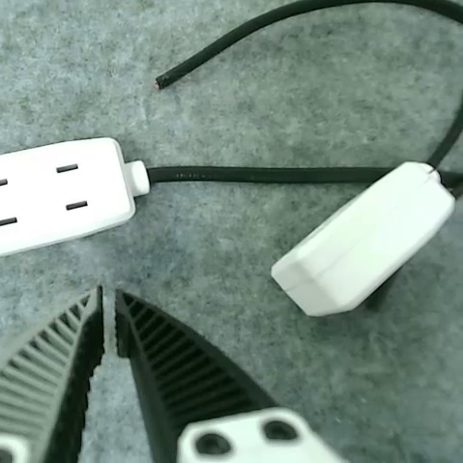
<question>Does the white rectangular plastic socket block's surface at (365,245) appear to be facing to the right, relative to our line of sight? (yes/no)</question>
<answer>Yes.</answer>
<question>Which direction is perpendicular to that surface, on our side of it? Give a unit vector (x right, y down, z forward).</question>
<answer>x=0.15, y=-0.21, z=-0.97</answer>
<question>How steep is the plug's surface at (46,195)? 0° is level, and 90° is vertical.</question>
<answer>11 deg.</answer>
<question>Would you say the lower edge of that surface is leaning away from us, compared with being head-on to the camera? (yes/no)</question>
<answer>No.</answer>
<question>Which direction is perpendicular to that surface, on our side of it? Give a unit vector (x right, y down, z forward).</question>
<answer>x=0.31, y=-0.08, z=-0.95</answer>
